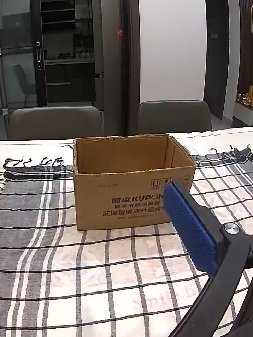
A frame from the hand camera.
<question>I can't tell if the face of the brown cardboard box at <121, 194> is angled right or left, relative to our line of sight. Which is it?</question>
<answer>right</answer>
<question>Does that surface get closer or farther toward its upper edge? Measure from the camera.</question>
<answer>closer</answer>
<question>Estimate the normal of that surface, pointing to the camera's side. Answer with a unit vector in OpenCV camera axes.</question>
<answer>(0.19, 0.55, -0.81)</answer>
